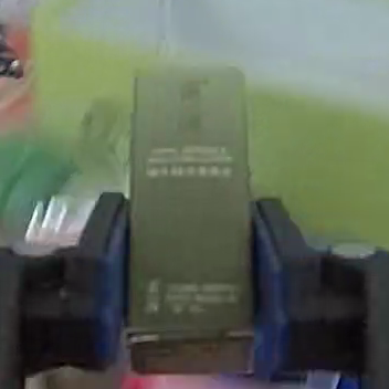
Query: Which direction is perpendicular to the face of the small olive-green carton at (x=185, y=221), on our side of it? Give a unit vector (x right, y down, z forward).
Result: [-0.02, -0.52, -0.85]
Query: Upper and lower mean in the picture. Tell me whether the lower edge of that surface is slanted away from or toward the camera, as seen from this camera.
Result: Toward.
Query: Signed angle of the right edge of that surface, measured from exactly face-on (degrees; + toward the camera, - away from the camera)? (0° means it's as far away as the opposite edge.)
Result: 2
